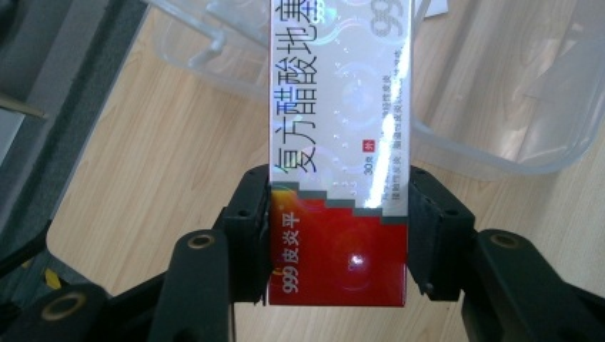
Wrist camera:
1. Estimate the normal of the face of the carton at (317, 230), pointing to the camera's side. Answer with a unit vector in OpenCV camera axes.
x=-0.01, y=0.02, z=-1.00
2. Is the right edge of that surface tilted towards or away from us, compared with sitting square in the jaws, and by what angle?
0°.
